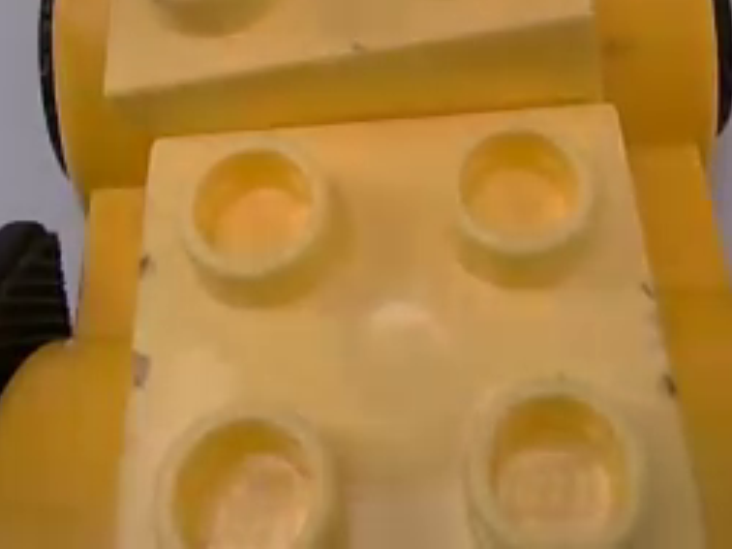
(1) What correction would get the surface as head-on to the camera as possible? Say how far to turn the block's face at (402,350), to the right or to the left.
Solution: turn it 7 degrees right
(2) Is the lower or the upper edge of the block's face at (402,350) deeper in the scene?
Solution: upper
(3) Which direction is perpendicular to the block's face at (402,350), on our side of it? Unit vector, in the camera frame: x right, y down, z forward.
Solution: (-0.14, -0.35, -0.93)
